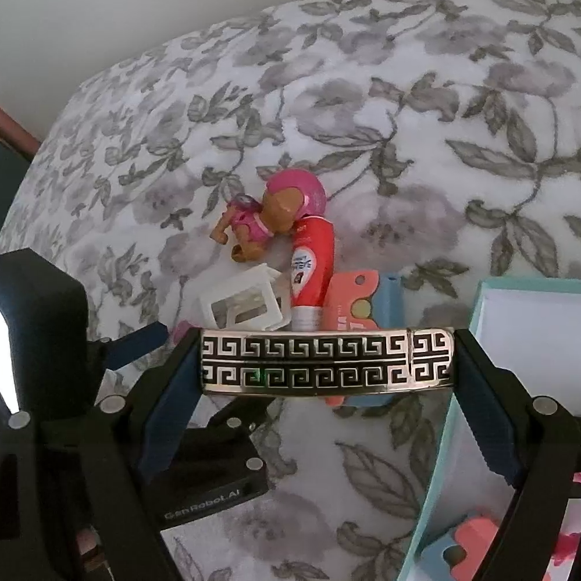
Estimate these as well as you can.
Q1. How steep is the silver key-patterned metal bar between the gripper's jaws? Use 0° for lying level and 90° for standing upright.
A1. 24 deg

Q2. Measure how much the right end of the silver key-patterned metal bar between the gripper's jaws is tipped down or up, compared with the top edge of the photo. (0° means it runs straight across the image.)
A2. 2 deg up

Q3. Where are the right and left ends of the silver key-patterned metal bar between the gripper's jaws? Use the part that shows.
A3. (x=454, y=355) and (x=200, y=363)

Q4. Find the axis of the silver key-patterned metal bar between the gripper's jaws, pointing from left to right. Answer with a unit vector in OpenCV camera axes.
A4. x=1.00, y=-0.01, z=-0.05

